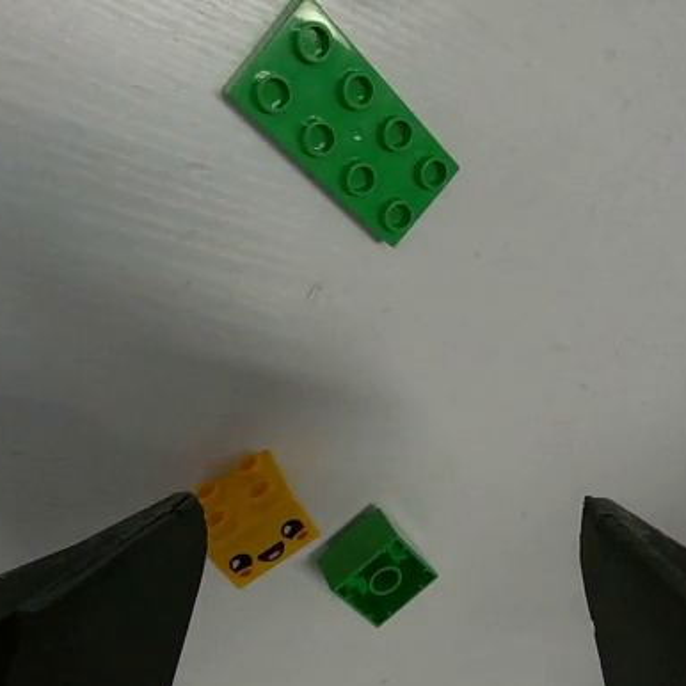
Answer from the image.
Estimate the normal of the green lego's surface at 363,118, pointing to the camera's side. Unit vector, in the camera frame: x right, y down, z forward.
[0.30, 0.39, -0.87]
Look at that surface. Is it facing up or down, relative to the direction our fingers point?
Up
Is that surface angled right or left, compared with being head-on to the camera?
Right
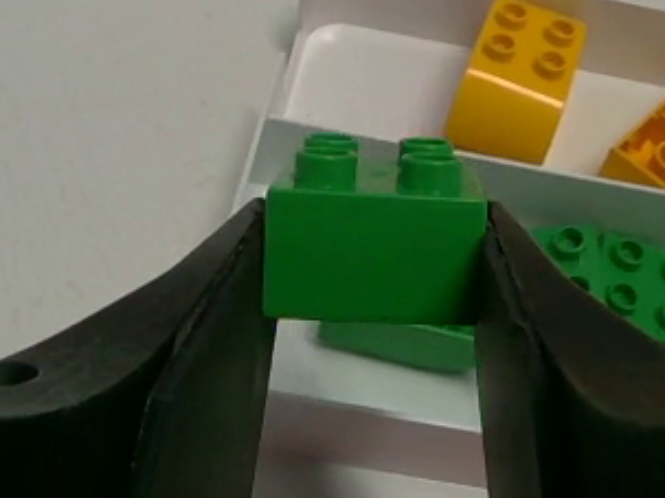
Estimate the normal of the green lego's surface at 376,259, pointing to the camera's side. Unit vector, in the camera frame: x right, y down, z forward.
[-0.08, 0.30, -0.95]
